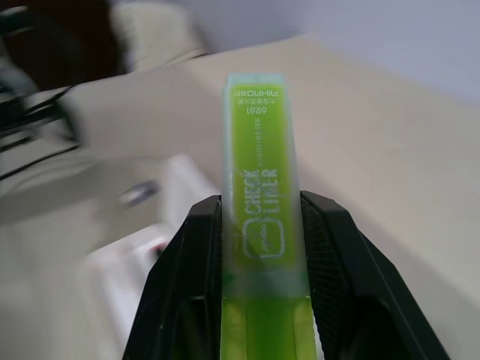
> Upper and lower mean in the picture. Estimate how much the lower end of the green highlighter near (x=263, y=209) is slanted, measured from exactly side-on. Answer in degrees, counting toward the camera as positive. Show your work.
Ends: lower (x=271, y=359); upper (x=255, y=72)
Axis, upper to lower (right, down, forward): (0.02, 0.91, -0.42)
Result: 24
